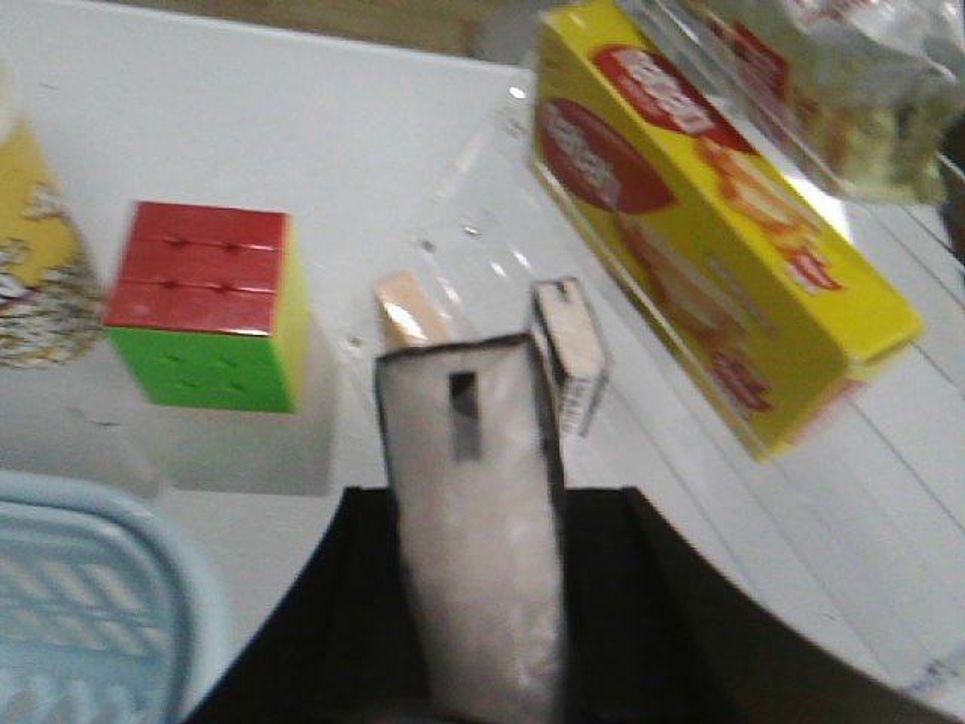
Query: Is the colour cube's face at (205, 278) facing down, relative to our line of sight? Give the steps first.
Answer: Normal (right, down, forward): (0.13, -0.50, -0.86)
Result: Nope
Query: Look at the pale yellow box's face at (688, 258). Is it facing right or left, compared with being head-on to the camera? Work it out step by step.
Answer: Normal (right, down, forward): (-0.86, 0.39, -0.33)
Result: Left
